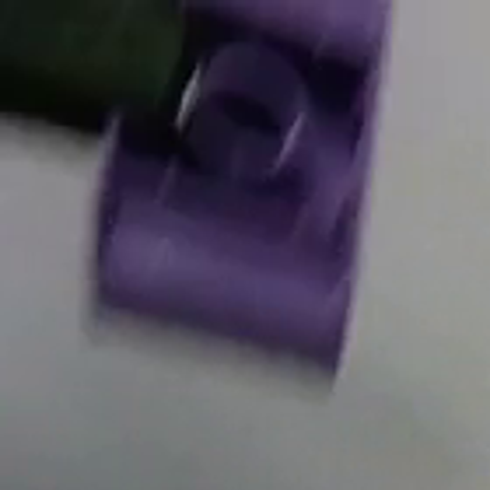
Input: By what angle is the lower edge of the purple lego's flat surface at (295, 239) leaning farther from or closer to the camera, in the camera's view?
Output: 2° closer to the camera.
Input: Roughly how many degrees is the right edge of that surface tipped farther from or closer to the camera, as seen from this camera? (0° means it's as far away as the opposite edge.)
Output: 13° farther from the camera.
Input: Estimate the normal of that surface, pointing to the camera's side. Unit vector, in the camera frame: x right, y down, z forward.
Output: (0.20, -0.04, -0.98)
